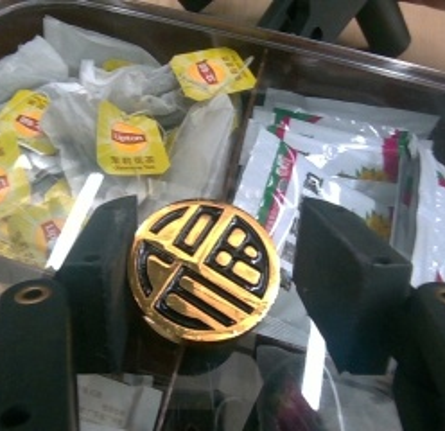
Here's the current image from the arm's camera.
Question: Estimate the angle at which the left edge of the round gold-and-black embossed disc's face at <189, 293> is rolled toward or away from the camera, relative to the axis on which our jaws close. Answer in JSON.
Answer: {"direction": "away", "degrees": 2}

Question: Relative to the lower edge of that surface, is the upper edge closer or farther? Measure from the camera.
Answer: farther

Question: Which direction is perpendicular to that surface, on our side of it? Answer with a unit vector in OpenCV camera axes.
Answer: [0.05, -0.48, -0.87]

